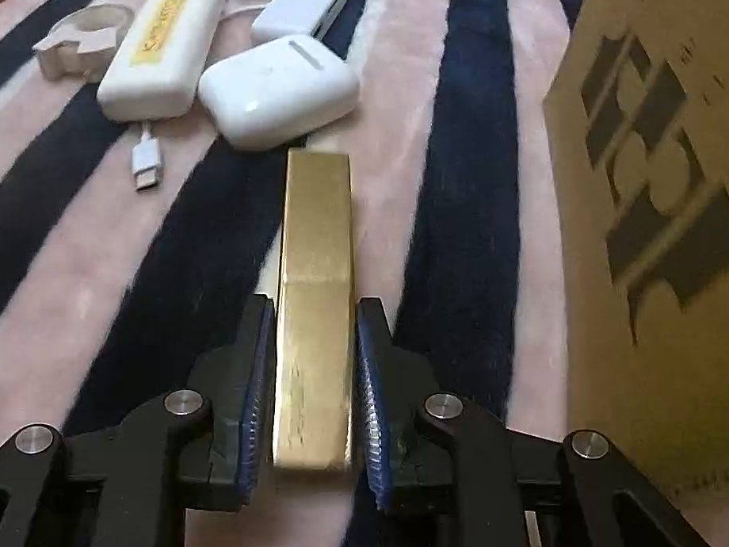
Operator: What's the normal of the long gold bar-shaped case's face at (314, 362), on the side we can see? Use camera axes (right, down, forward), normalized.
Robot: x=0.11, y=-0.39, z=-0.91
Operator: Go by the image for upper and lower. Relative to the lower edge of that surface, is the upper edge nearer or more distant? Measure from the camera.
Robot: More distant.
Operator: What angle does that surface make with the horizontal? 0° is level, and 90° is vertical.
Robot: 6 degrees.
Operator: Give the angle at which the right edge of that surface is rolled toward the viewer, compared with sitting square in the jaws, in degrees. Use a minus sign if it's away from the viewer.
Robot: 0
